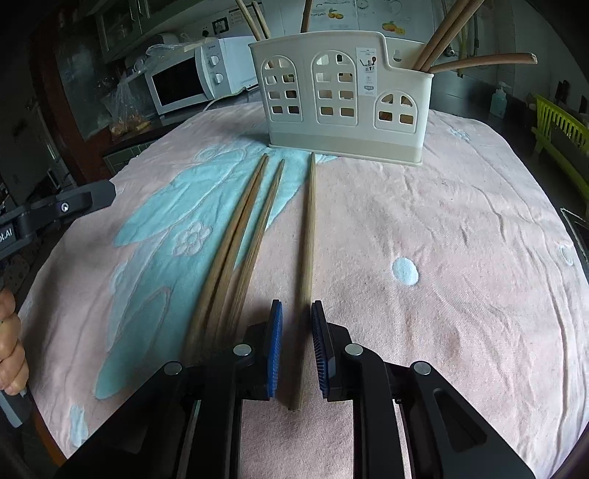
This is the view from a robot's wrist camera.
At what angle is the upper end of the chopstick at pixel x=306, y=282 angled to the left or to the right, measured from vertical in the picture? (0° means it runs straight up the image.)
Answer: right by 4 deg
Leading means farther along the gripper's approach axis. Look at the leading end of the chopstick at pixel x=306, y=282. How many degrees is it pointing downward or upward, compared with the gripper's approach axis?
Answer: up by 38 deg
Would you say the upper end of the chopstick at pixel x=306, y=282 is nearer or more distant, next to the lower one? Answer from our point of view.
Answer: more distant
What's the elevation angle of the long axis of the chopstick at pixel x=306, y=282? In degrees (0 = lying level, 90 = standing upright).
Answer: 1 deg
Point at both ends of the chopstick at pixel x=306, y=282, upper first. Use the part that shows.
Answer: x=313, y=152 and x=295, y=410
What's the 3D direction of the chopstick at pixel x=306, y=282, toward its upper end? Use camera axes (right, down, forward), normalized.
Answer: [0.08, -0.76, 0.64]
